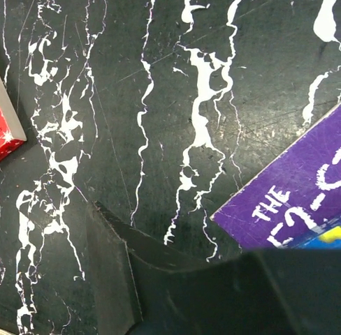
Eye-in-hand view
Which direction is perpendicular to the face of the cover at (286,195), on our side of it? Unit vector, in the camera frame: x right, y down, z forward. [-0.29, -0.01, -0.96]
